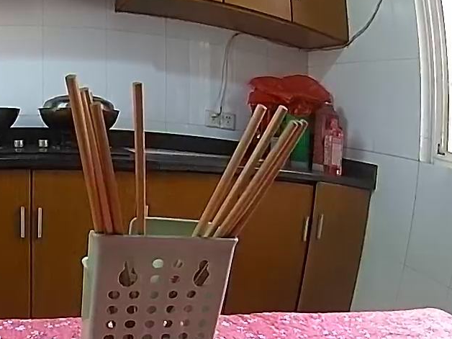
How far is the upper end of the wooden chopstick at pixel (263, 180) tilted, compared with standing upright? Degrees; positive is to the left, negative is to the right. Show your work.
Ends: upper (301, 119); lower (223, 240)
Axis, lower to upper (right, down, forward): x=0.51, y=-0.81, z=-0.30
Up: x=0.11, y=-0.99, z=-0.05
Result: -26
